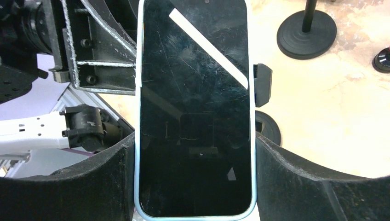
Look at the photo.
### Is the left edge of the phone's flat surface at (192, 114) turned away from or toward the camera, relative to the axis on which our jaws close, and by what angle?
0°

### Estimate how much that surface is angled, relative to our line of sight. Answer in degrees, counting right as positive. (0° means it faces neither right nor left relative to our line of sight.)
-2

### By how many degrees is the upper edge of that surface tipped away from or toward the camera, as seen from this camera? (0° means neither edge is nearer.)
4° away from the camera

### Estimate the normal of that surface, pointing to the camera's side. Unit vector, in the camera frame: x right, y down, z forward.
(-0.02, -0.08, -1.00)

